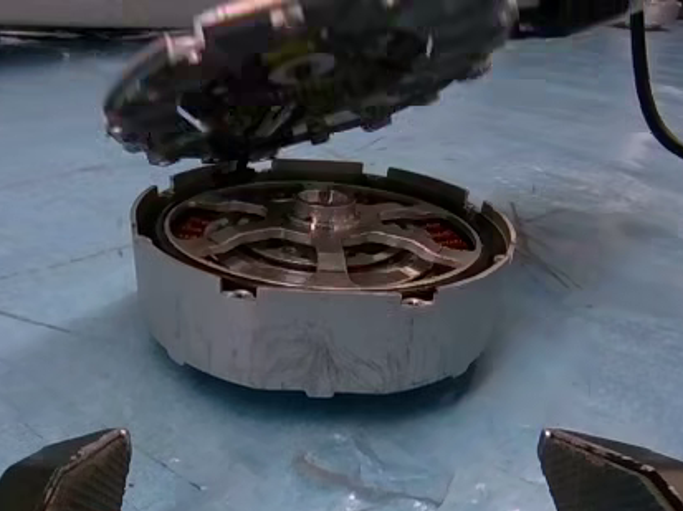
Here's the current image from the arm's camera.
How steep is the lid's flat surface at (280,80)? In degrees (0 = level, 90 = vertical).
38°
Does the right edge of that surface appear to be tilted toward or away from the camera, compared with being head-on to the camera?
away from the camera
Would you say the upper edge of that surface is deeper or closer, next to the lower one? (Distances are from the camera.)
closer
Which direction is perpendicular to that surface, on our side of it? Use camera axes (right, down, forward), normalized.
x=0.17, y=0.96, z=-0.20
